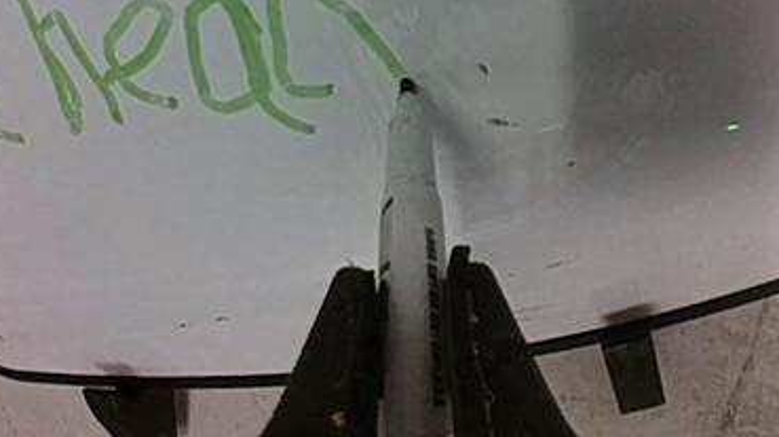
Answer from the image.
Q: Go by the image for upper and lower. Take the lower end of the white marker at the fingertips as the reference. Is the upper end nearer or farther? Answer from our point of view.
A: farther
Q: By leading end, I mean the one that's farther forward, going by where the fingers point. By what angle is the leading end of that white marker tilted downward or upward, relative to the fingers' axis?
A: 17° down
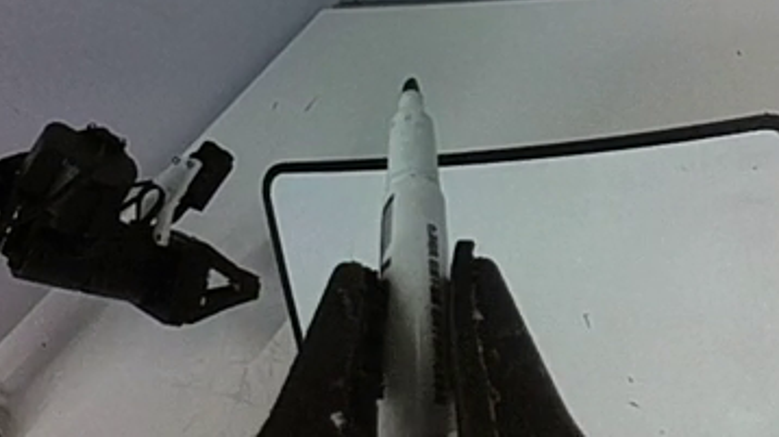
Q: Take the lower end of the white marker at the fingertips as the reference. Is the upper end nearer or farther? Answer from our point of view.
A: farther
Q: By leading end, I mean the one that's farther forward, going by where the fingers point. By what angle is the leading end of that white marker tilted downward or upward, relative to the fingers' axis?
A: 11° down
